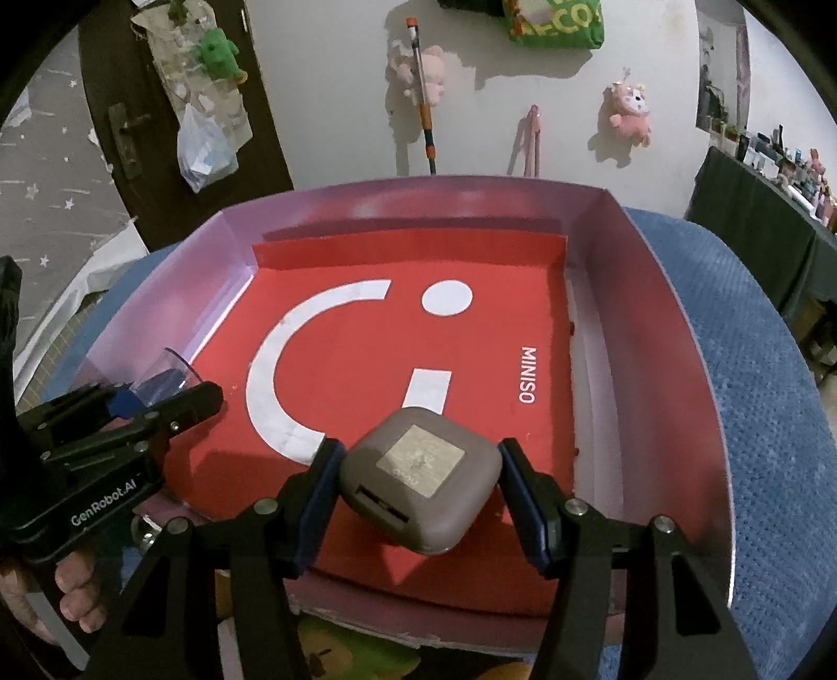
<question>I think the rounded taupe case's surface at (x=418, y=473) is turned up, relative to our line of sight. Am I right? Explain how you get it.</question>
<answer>Normal (right, down, forward): (-0.03, -0.81, -0.58)
Result: Yep</answer>
